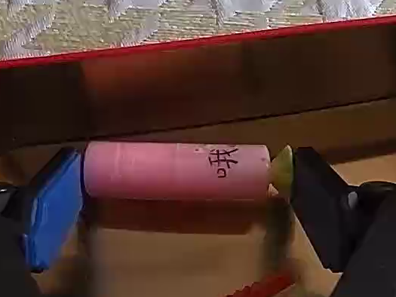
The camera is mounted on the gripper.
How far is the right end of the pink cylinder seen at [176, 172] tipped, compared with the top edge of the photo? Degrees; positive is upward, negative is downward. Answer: 0
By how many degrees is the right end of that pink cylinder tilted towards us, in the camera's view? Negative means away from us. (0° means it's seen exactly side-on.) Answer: 3
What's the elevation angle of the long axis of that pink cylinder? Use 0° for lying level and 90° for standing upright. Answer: 1°
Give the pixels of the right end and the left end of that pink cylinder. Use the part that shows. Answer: [269, 171] and [83, 170]
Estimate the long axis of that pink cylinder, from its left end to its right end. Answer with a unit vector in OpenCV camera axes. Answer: (1.00, 0.00, -0.01)
